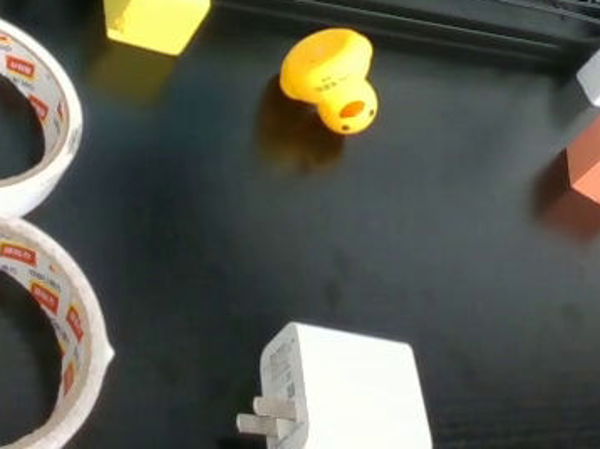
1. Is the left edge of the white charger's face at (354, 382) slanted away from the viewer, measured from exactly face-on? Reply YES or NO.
NO
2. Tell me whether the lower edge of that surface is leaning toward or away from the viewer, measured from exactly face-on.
toward the viewer
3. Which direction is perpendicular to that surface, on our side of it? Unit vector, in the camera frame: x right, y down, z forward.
x=0.49, y=-0.55, z=-0.68
